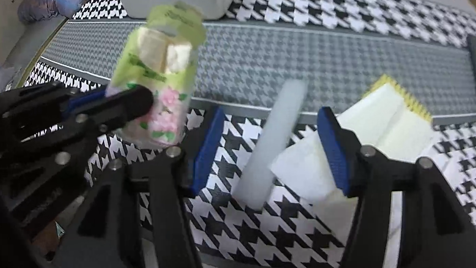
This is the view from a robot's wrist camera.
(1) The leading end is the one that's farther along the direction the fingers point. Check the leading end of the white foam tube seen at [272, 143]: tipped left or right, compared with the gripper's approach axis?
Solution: Right.
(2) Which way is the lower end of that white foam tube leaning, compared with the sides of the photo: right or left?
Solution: Left.
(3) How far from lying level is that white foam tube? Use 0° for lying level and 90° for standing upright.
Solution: 5°.
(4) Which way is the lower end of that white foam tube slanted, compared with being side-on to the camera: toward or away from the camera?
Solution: Toward the camera.
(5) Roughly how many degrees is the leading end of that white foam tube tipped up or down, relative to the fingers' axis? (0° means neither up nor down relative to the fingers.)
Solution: 38° up.
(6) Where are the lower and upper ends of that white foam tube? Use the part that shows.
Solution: [244, 206] and [298, 78]
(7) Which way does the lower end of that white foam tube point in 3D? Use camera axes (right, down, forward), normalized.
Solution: x=-0.43, y=0.88, z=-0.20
